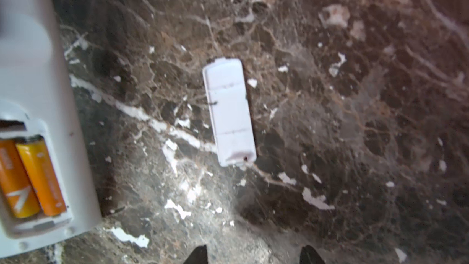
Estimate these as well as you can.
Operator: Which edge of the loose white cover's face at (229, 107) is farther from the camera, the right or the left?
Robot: left
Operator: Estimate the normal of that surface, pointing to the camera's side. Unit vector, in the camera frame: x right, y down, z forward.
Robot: (-0.23, 0.02, -0.97)
